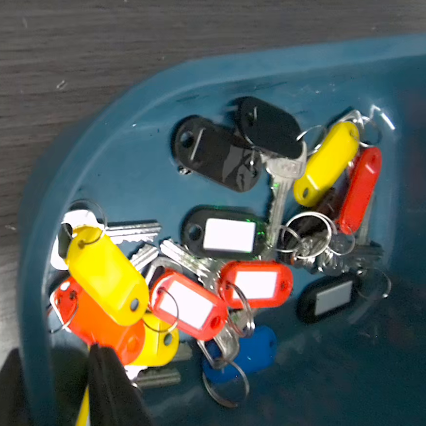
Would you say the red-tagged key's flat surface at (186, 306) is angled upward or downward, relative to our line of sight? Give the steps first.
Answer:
Normal (right, down, forward): (0.71, 0.14, -0.69)
Result: downward
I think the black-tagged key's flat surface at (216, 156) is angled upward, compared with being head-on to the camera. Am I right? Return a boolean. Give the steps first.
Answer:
Normal (right, down, forward): (0.61, 0.25, -0.75)
Result: false
